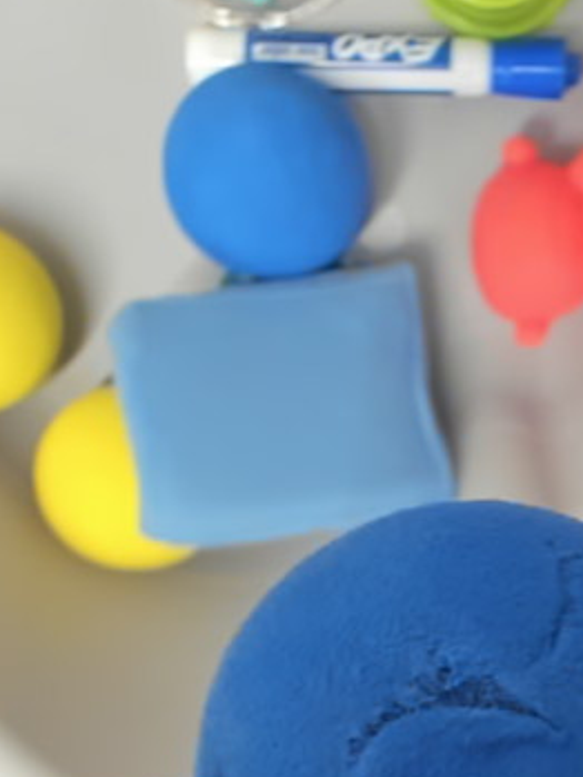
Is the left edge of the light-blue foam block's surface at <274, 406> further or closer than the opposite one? Closer.
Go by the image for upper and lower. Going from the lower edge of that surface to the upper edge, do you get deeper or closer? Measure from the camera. Deeper.
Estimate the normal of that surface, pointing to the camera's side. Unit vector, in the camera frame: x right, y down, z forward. [0.25, -0.21, -0.95]
